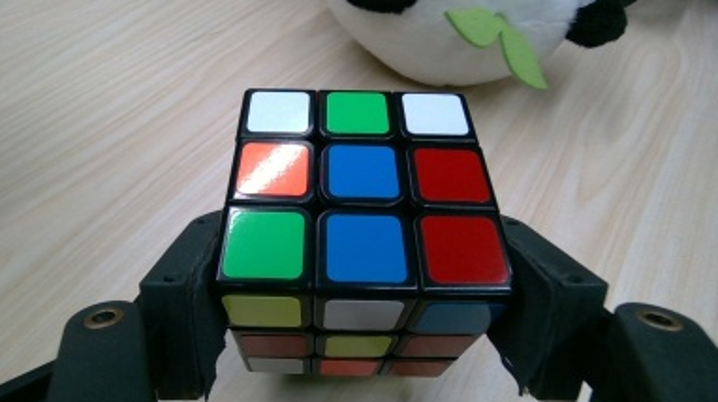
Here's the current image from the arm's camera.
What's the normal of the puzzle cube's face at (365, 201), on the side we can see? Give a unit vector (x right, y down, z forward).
[0.09, -0.54, -0.84]

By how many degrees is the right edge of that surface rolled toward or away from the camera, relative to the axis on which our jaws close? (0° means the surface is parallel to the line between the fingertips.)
0°.

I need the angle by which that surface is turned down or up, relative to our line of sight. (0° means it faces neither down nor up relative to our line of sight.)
33° up.

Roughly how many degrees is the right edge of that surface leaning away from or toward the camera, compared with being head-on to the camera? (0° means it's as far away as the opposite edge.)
7° away.

